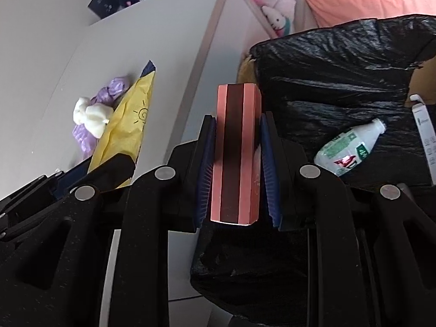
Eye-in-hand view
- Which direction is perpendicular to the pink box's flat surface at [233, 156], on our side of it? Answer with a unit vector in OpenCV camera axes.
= x=-0.28, y=-0.07, z=-0.96
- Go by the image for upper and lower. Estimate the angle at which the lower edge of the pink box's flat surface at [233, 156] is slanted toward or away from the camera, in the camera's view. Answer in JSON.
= {"direction": "toward", "degrees": 6}
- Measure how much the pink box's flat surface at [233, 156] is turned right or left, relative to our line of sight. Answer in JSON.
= {"direction": "left", "degrees": 13}
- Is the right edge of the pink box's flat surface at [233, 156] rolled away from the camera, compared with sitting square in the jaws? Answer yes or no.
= no
